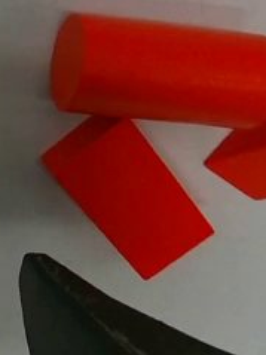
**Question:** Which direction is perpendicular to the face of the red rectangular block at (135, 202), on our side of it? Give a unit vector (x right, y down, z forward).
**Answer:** [0.38, 0.43, -0.82]

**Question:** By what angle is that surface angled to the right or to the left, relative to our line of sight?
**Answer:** right by 25 deg

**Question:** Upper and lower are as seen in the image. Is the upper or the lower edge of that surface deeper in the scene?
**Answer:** lower

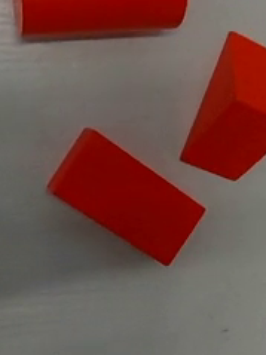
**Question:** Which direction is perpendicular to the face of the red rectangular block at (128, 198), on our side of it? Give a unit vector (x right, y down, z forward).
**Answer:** [0.26, 0.14, -0.96]

